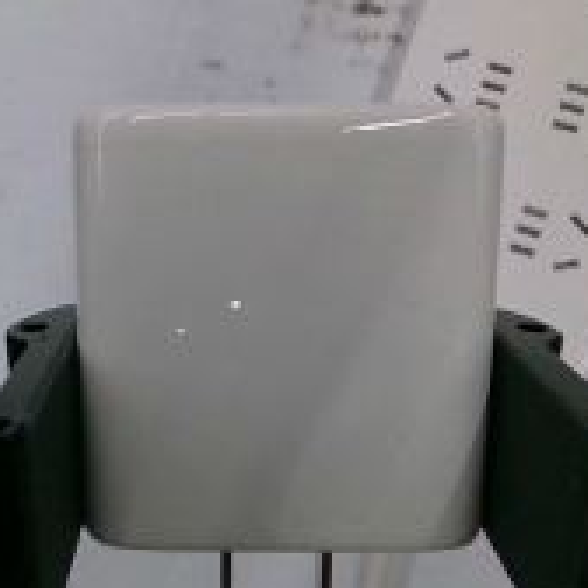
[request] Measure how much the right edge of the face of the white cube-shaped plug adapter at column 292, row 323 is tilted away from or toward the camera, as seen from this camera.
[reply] 10° away
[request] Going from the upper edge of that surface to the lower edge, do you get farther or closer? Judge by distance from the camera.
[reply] farther
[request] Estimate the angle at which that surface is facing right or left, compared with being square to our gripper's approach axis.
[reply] 3° right
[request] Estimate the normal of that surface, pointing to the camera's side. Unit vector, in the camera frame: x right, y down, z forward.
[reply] [0.17, 0.11, -0.98]
